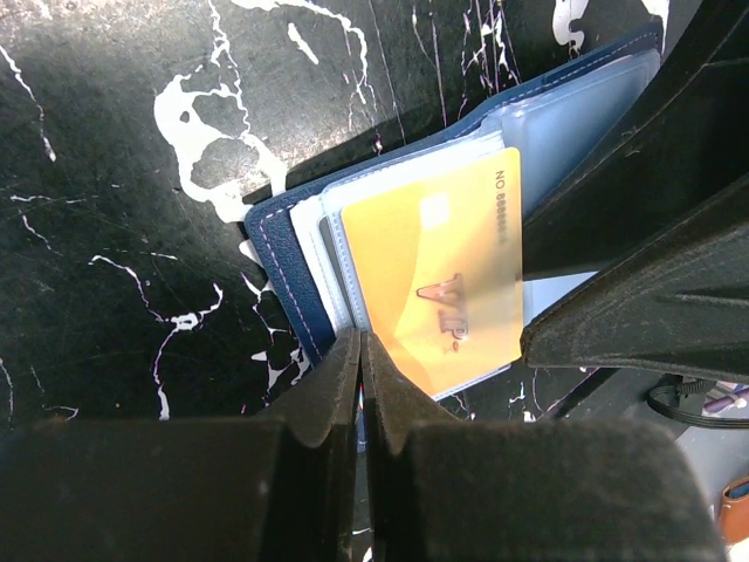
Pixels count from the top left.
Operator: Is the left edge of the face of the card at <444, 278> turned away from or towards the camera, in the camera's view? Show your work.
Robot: Normal (right, down, forward): (0.35, 0.45, -0.82)
Result: towards
